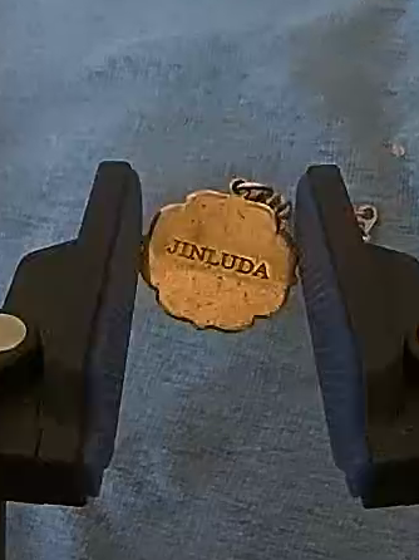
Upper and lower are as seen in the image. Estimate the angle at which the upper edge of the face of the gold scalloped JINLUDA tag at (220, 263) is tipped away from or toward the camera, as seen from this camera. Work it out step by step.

Normal (right, down, forward): [-0.08, -0.07, -0.99]
Result: Away by 5°.

